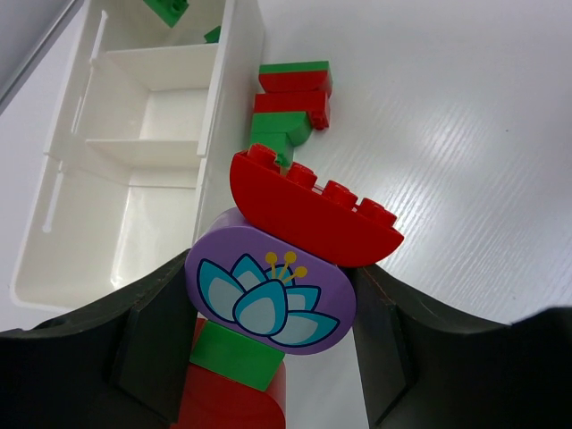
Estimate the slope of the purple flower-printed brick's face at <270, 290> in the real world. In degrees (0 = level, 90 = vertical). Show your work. Normal (right, down, forward): x=-0.02, y=0.28, z=-0.96
Up: x=-0.25, y=-0.23, z=-0.94
Result: 32 degrees.
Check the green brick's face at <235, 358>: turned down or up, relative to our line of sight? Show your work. Normal (right, down, forward): x=-0.01, y=0.13, z=-0.99
Result: Down.
